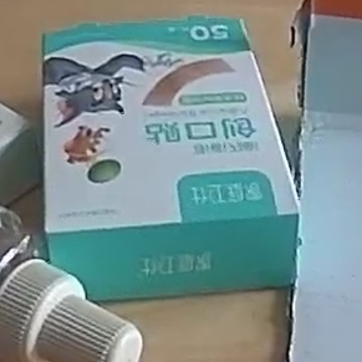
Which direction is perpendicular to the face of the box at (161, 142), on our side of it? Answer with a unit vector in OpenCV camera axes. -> x=-0.01, y=-0.74, z=-0.67
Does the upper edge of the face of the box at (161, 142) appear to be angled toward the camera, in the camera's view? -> No
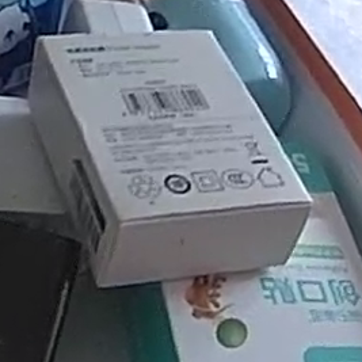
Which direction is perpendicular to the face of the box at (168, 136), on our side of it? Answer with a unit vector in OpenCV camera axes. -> x=0.24, y=-0.70, z=-0.67
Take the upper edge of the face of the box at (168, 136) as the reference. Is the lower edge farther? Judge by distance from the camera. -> No
